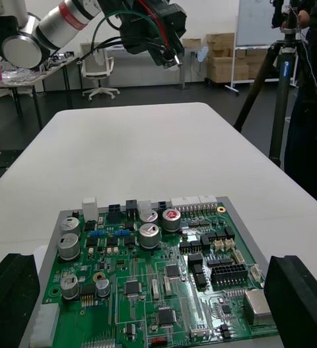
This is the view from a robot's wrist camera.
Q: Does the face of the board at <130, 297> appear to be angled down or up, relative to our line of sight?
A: Up
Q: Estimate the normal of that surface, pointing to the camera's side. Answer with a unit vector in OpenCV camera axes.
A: (-0.03, -0.85, -0.52)
